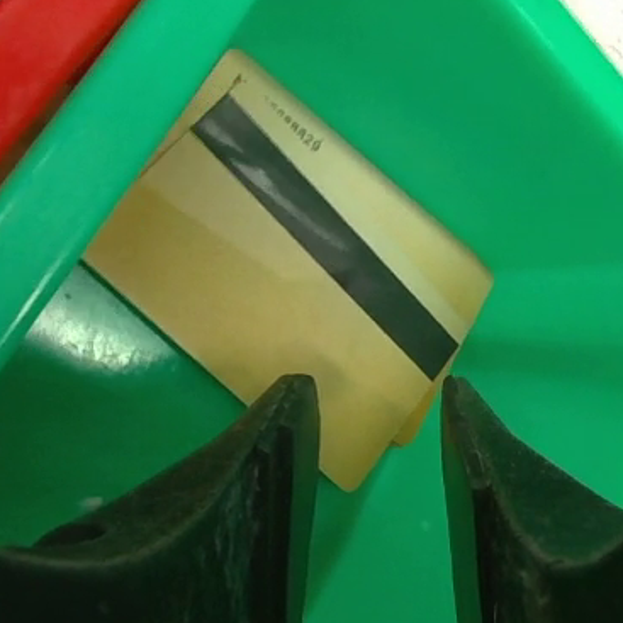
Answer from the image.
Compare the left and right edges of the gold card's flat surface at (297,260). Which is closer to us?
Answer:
Left.
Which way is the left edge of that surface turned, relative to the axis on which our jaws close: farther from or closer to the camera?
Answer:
Closer.
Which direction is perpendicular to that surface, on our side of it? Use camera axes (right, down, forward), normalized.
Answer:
[0.43, 0.03, -0.90]
